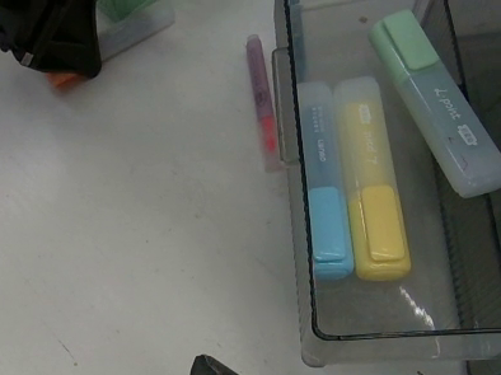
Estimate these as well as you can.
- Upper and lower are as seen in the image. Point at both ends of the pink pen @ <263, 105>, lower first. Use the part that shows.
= <274, 171> and <252, 35>
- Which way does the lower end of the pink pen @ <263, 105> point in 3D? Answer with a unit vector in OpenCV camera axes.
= [0.14, 0.85, -0.51]
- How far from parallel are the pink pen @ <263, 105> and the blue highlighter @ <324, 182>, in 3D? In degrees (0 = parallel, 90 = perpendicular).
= 6°
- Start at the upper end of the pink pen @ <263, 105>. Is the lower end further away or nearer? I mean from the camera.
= nearer
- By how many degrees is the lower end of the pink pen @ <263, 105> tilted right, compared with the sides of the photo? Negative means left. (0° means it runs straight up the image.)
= 9
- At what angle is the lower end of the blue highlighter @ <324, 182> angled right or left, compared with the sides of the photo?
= 6° right
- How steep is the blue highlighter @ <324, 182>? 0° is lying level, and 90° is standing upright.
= 1°
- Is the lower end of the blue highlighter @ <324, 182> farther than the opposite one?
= no
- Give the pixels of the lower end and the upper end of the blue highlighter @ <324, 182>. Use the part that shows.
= <334, 279> and <313, 79>
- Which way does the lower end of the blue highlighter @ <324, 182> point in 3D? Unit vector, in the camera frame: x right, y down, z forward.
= [0.06, 0.82, -0.57]
